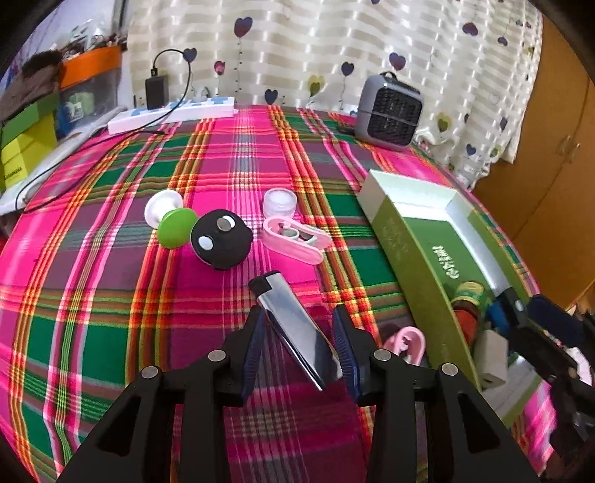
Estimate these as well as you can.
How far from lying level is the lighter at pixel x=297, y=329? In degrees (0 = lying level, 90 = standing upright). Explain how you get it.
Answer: Ends: upper x=261, y=273; lower x=334, y=382
Axis, lower to upper (right, down, forward): x=-0.54, y=-0.70, z=0.47
Up: x=0.17, y=-0.67, z=-0.72
Result: 2°
